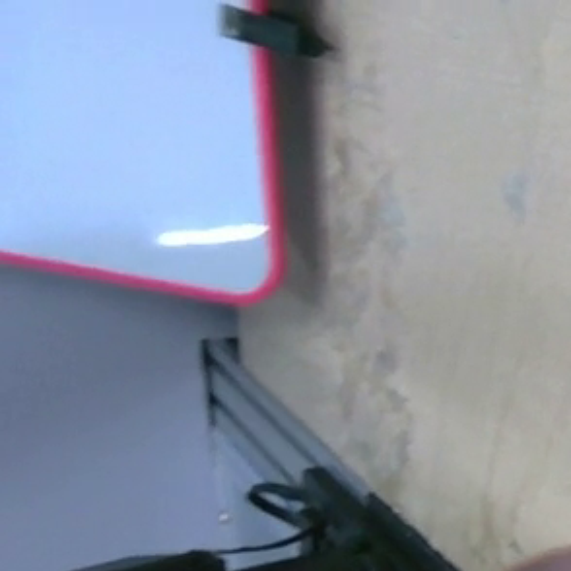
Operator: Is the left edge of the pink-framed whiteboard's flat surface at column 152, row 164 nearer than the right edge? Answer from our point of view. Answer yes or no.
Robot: no
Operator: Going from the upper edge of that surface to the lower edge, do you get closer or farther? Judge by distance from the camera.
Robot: farther
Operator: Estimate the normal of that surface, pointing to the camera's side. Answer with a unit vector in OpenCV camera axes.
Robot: x=-0.43, y=0.32, z=-0.85
